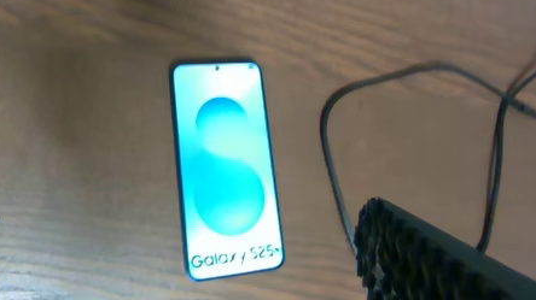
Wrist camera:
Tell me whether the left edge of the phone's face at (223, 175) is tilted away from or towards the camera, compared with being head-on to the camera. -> Towards the camera.
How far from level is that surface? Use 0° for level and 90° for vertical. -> 1 degree.
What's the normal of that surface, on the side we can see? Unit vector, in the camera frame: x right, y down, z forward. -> (0.44, -0.05, -0.90)
